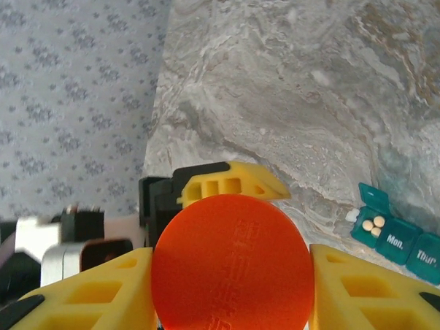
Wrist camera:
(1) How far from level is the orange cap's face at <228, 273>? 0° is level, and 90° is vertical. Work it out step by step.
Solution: Normal (right, down, forward): x=-0.09, y=-0.14, z=-0.99
Up: x=-0.75, y=-0.04, z=-0.66
Result: 43°
